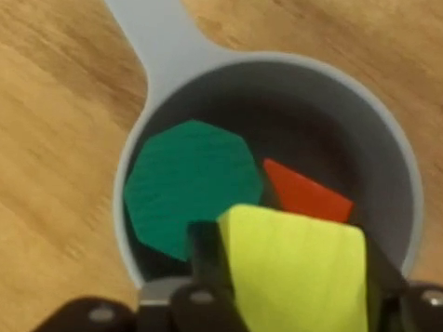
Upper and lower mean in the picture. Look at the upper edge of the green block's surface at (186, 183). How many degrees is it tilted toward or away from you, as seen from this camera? 5° away from me
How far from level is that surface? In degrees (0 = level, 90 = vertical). 3°
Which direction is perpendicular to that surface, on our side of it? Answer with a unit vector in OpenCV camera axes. x=0.01, y=-0.12, z=-0.99
